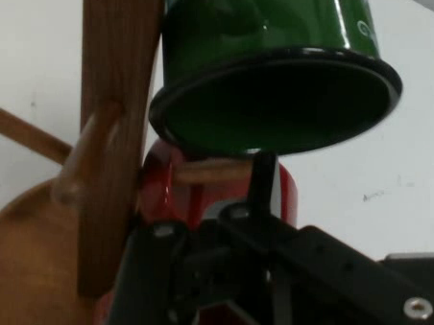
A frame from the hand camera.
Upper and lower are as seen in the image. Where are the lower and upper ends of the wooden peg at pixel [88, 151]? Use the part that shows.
[62, 203] and [113, 101]
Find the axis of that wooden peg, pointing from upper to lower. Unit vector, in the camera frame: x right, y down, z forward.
x=-0.01, y=0.45, z=-0.89
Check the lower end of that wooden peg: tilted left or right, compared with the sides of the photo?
left
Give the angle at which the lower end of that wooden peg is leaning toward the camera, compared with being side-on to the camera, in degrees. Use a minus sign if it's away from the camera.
63
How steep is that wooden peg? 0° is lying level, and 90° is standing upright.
29 deg
